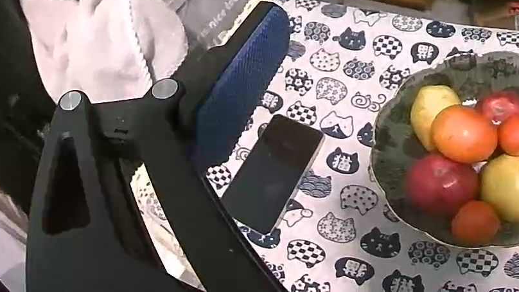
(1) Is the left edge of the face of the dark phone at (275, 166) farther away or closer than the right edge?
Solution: Farther away.
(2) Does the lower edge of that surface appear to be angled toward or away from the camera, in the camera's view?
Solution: Toward the camera.
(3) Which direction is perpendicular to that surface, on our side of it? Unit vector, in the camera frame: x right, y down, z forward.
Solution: x=-0.32, y=-0.43, z=-0.84
